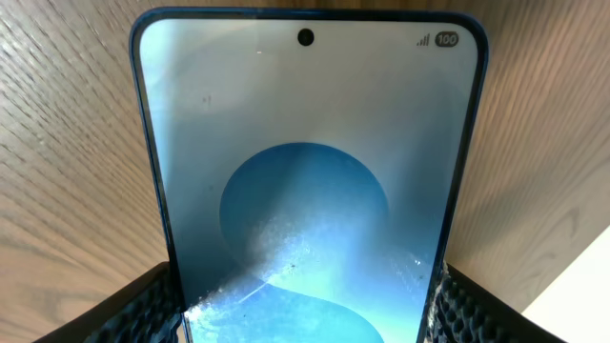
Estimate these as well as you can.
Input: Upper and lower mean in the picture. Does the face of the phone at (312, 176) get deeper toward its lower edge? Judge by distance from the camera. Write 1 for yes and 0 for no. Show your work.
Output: Normal (right, down, forward): [-0.04, 0.36, -0.93]
Result: 1
